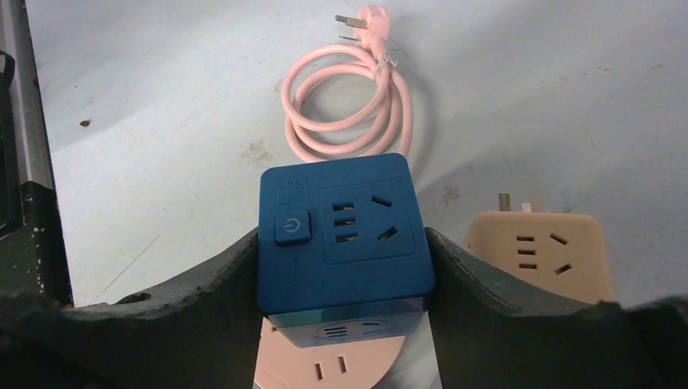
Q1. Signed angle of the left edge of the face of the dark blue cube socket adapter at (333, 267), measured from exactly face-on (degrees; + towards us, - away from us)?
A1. -7

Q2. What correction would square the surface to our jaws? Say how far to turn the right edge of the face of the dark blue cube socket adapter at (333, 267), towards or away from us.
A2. Turn it 4 deg away from us

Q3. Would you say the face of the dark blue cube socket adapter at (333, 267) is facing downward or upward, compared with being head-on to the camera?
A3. Up

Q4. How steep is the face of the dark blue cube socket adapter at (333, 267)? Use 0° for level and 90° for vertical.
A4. 7 deg

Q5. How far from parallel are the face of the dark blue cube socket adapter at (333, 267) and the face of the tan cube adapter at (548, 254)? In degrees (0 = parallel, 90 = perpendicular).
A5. 5 deg

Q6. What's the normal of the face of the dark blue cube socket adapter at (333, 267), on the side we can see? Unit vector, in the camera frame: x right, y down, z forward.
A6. x=-0.10, y=-0.48, z=-0.87

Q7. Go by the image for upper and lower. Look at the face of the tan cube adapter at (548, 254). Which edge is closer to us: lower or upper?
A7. Lower

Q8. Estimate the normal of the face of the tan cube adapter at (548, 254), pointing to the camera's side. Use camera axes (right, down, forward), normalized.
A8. x=-0.15, y=-0.42, z=-0.90

